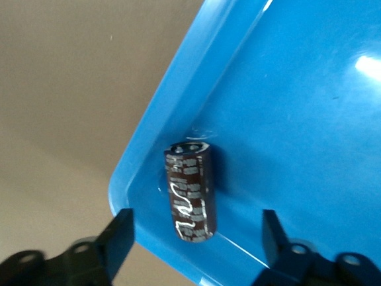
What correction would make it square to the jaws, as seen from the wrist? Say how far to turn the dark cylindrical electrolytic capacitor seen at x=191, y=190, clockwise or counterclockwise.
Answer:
Turn it clockwise by 3 deg.
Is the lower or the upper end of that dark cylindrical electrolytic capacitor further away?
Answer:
The lower end.
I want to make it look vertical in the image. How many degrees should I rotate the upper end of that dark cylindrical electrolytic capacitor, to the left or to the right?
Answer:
Turn it to the right by 6 deg.
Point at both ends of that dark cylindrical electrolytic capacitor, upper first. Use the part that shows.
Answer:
x=185, y=142 and x=196, y=242
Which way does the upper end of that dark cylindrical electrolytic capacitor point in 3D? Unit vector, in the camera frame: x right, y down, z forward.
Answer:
[-0.10, -0.95, -0.30]
